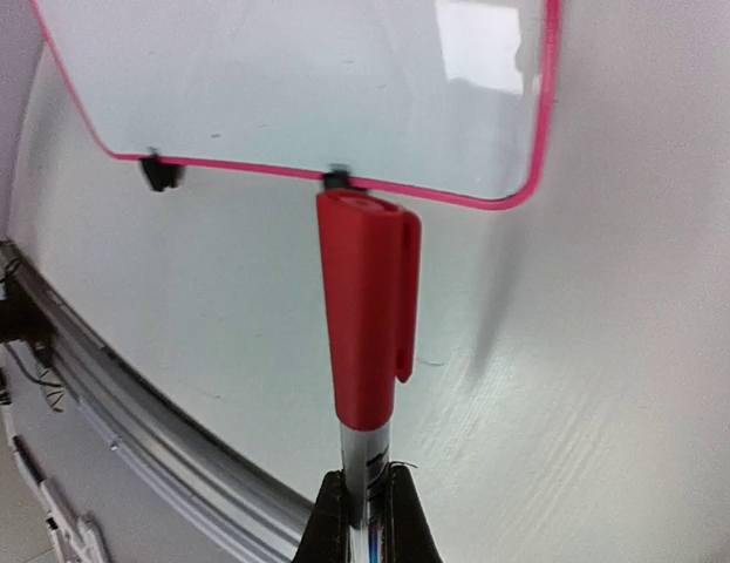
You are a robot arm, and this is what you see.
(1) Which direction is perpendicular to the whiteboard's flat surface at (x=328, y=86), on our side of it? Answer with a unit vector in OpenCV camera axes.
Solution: x=-0.38, y=0.73, z=-0.57
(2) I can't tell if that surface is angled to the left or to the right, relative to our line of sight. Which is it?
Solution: Left
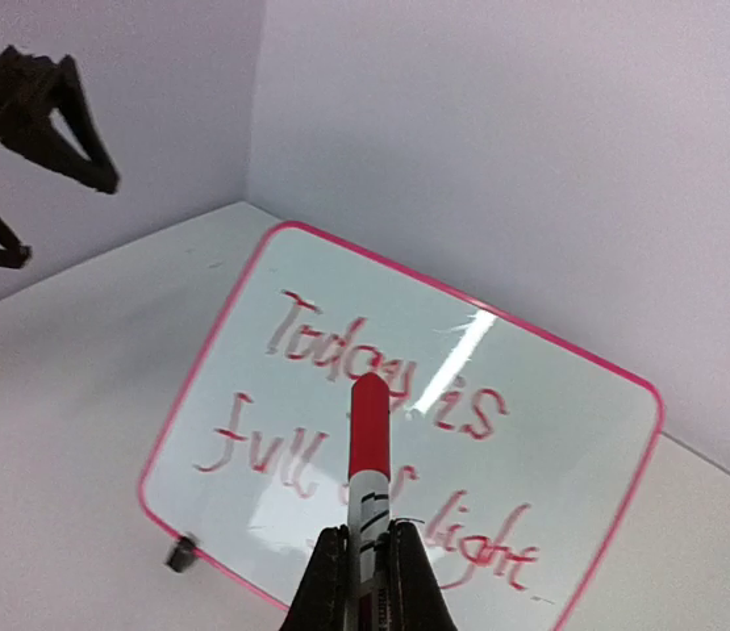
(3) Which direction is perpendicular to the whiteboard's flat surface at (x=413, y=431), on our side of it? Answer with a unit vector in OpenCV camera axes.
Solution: x=-0.15, y=-0.20, z=-0.97
